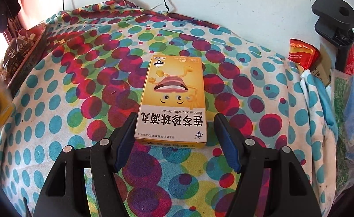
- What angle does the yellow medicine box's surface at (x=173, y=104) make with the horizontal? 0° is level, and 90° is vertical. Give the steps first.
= Normal (right, down, forward): [0.02, -0.43, -0.90]
Up: [0.04, -0.43, -0.90]
Result: 1 degree.
